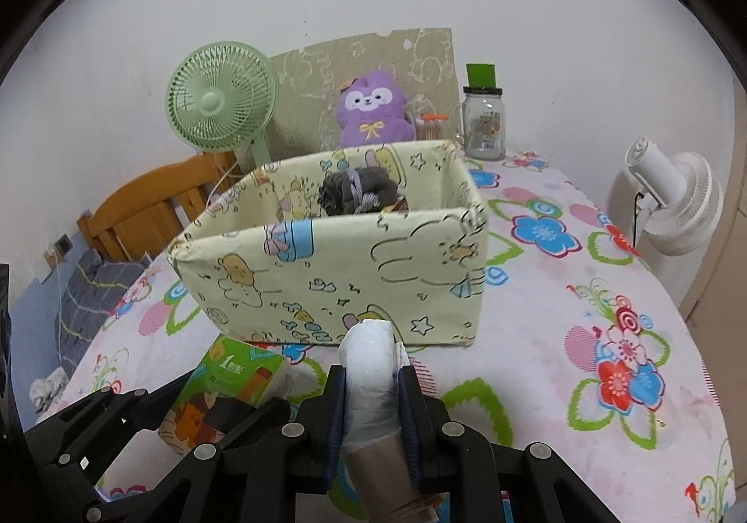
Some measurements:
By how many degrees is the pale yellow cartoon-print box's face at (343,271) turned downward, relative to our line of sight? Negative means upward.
40
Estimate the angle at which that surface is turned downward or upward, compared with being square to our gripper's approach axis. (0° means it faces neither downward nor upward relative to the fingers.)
31 deg downward
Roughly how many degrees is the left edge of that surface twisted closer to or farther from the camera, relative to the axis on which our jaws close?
6 deg farther from the camera
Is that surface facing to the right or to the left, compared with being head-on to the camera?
To the left
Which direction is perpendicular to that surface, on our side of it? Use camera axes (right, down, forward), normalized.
(-0.10, 0.60, -0.79)
